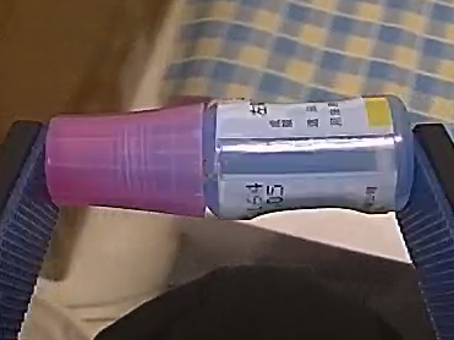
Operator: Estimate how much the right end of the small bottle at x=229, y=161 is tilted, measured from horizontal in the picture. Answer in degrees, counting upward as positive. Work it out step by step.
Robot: Ends: right x=412, y=154; left x=45, y=159
Result: 1
